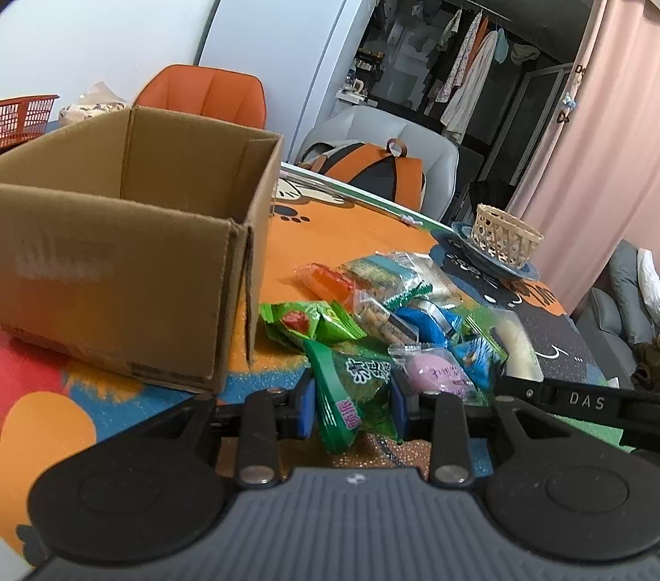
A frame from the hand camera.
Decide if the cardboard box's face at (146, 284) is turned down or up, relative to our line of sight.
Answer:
down
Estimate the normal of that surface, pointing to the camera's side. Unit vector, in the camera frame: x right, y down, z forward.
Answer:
(0.02, 0.55, -0.83)
